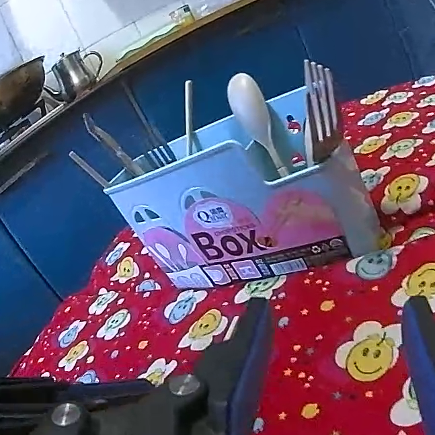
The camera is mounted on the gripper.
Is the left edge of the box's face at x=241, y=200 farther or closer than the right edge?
farther
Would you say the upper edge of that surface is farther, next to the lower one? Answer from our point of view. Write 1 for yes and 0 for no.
0
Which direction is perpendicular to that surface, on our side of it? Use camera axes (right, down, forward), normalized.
[-0.37, 0.58, -0.73]
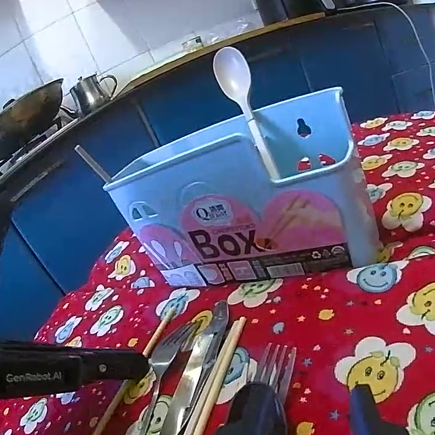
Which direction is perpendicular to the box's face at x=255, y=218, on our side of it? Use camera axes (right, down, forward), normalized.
[-0.34, 0.54, -0.77]
